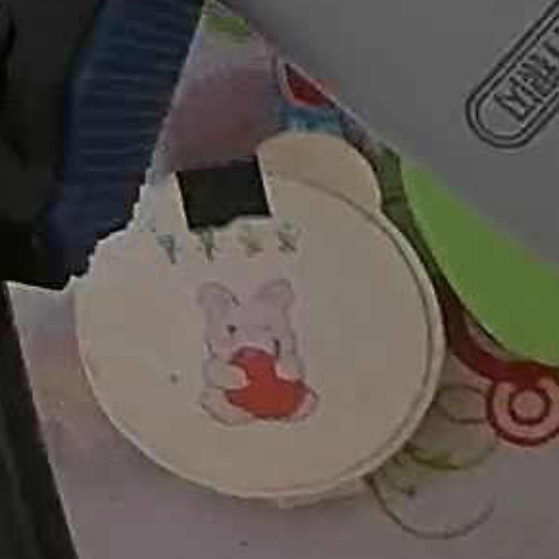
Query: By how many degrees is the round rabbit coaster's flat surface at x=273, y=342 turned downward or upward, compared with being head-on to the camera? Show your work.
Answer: Normal (right, down, forward): x=-0.17, y=0.01, z=-0.99
Result: Down by 4 deg
